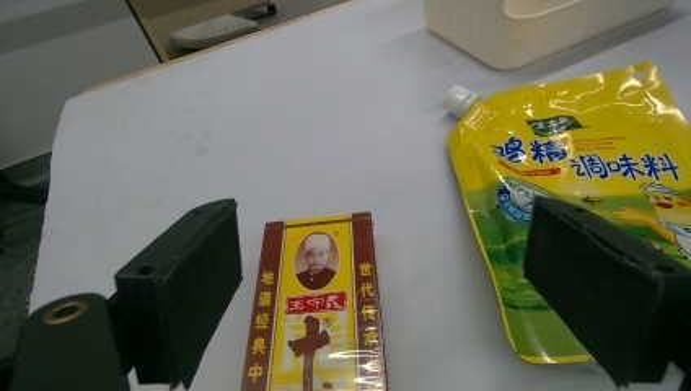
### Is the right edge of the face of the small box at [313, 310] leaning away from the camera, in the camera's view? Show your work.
Normal (right, down, forward): x=-0.11, y=-0.67, z=-0.74
Result: no

